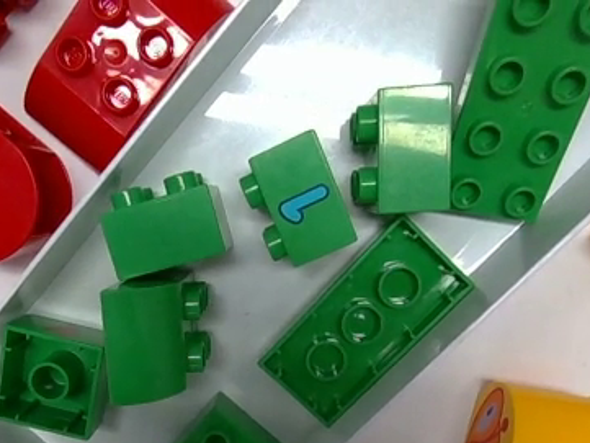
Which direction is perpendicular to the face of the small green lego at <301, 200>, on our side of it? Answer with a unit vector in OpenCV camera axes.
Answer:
x=0.04, y=0.05, z=-1.00
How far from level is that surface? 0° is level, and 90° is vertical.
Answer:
1 deg
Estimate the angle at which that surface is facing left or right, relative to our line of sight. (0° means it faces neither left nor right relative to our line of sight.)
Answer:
3 deg right
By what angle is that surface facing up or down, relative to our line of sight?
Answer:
1 deg down
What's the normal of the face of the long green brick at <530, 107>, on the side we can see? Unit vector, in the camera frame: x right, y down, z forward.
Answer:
x=-0.05, y=0.40, z=-0.91
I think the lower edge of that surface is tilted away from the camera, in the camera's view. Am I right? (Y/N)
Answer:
Y
